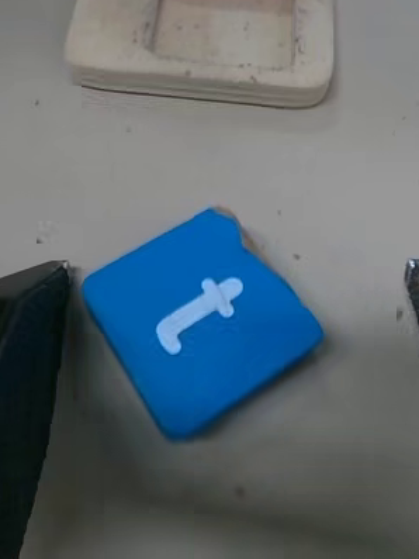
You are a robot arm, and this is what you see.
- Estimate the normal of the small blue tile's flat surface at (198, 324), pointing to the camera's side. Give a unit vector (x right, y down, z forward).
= (0.05, -0.40, -0.91)
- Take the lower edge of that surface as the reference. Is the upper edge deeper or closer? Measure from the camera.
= deeper
